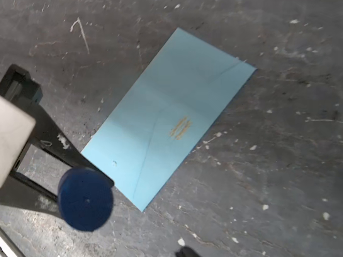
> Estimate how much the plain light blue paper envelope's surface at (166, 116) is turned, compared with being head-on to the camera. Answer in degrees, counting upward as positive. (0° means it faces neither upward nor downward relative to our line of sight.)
15
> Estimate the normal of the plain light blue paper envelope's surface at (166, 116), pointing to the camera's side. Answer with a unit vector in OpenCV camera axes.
[0.01, -0.22, -0.97]
